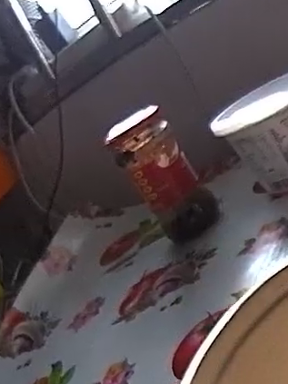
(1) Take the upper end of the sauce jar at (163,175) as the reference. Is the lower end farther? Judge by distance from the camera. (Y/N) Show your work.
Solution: Ends: lower (198,234); upper (129,115)
Axis, upper to lower (right, down, forward): (0.53, 0.82, 0.23)
Result: Y
